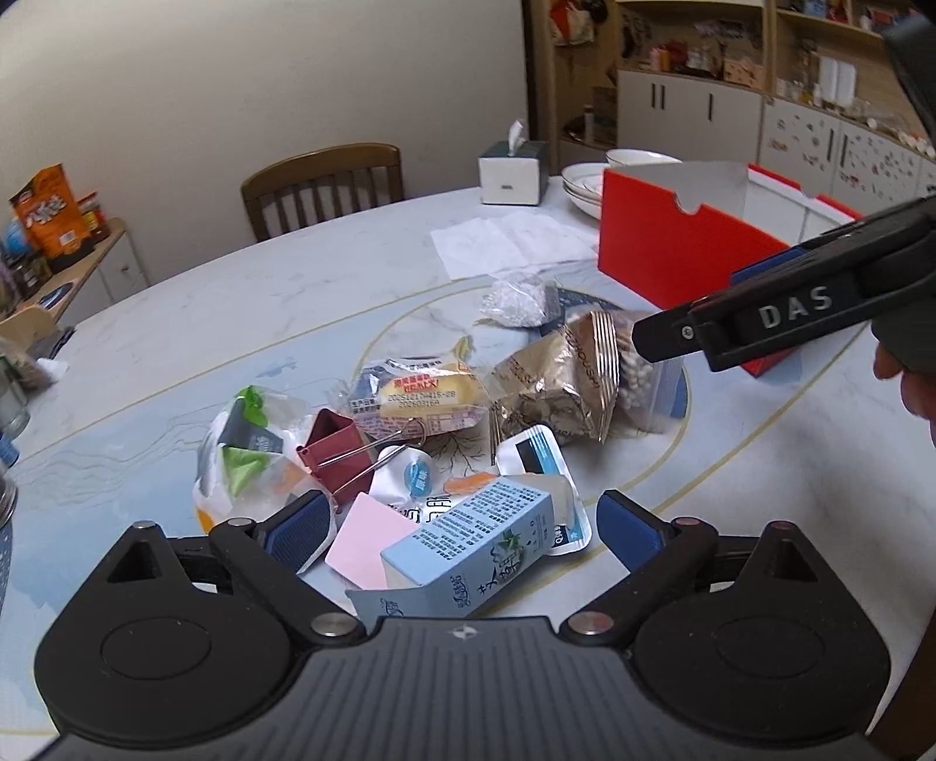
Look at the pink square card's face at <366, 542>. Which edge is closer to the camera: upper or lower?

lower

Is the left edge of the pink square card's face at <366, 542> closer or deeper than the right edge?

deeper

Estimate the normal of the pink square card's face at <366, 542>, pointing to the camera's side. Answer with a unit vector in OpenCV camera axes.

x=-0.24, y=-0.48, z=-0.84

